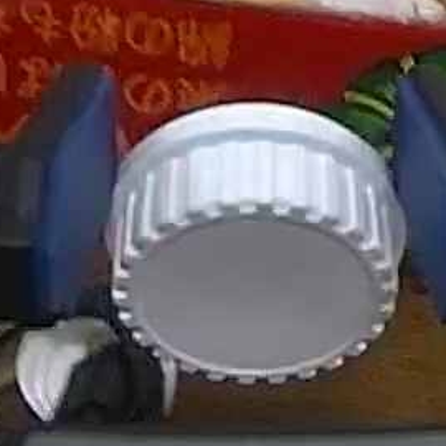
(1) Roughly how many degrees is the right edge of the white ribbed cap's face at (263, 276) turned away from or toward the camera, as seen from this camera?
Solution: Toward the camera by 1 deg
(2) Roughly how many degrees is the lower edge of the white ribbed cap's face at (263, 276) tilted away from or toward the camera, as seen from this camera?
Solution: Away from the camera by 37 deg
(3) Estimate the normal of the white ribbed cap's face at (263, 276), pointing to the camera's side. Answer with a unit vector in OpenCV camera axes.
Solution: x=-0.05, y=0.57, z=-0.82
